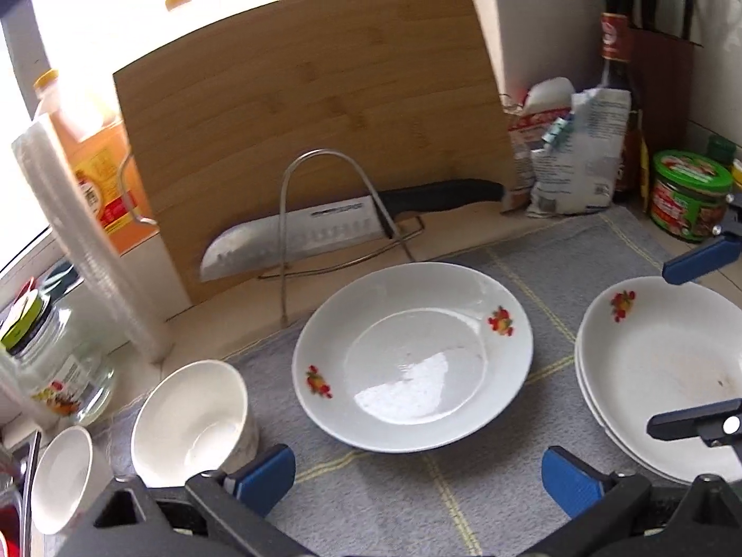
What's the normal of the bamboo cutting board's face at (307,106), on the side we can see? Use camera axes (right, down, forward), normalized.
[0.21, 0.26, -0.94]
